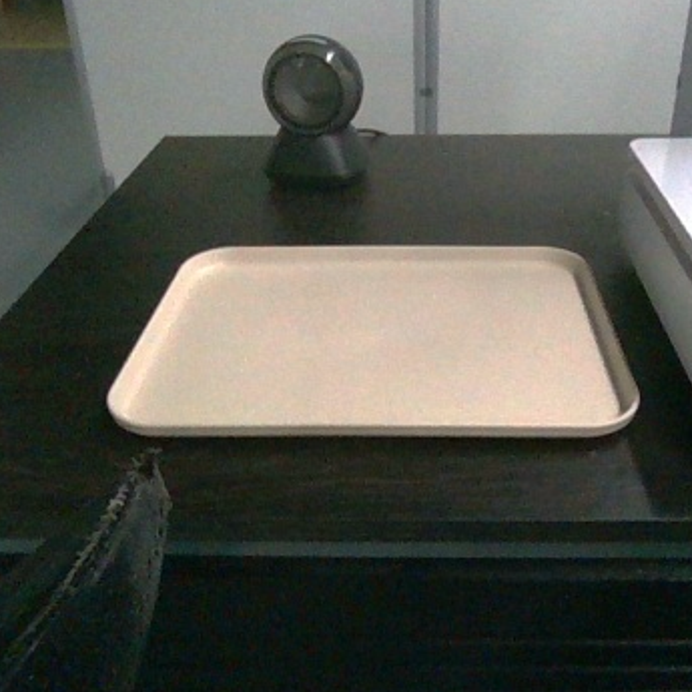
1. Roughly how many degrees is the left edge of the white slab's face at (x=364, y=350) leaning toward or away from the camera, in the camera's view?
Away by 5°
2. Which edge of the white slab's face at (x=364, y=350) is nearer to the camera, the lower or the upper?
Lower
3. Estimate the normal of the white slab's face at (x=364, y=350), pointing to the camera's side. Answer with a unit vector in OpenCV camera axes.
x=-0.06, y=-0.84, z=-0.54
